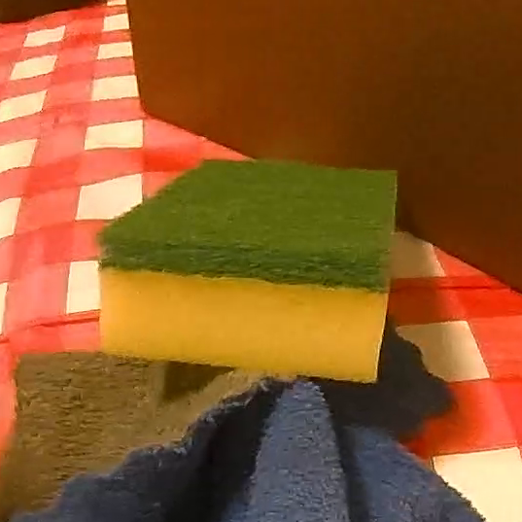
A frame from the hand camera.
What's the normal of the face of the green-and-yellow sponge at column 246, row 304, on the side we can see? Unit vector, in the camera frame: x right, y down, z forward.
x=-0.17, y=0.17, z=-0.97
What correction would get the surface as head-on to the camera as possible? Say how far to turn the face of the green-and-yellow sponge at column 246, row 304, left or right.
Turn it right by 11 degrees.
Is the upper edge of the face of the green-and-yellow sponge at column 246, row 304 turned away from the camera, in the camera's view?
No.
